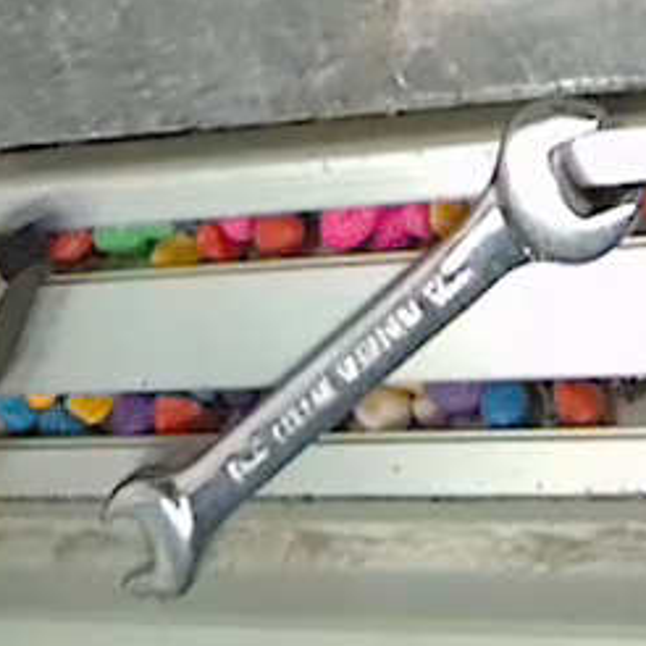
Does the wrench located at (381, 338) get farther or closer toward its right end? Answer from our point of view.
Closer
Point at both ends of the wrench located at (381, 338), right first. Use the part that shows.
(614, 136) and (119, 567)
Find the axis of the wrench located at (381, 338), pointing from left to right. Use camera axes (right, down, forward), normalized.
(0.60, -0.43, -0.68)
